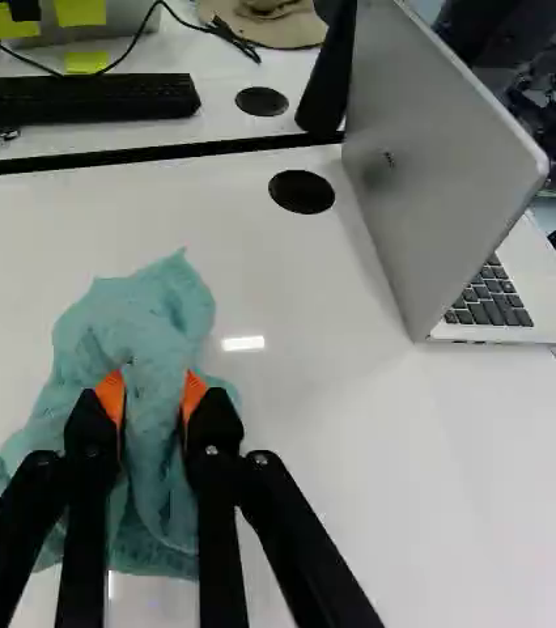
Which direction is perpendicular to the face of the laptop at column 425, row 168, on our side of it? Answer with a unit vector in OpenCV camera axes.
x=-0.99, y=0.16, z=-0.04

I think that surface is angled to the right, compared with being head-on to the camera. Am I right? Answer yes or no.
no

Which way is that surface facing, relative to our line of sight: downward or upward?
down

